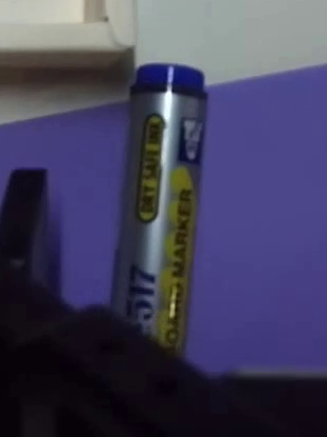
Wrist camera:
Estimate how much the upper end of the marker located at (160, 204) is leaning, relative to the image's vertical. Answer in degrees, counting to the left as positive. -6
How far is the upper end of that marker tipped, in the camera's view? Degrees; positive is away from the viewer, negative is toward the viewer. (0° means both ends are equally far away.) 3
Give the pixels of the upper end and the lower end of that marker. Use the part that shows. (174, 64) and (146, 351)
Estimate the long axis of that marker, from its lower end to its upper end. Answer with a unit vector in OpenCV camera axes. x=0.10, y=-0.99, z=0.03
